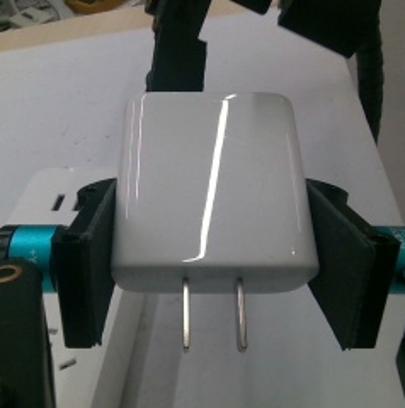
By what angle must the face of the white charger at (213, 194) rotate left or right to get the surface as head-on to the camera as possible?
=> turn it left by 4 deg
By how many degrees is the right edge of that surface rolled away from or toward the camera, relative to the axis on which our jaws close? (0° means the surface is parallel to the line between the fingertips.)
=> toward by 2 deg
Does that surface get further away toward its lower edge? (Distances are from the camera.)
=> no
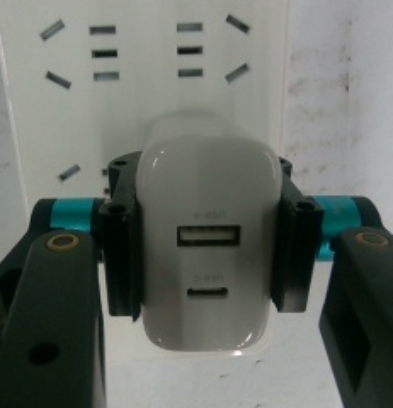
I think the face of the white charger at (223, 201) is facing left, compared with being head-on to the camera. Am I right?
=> no
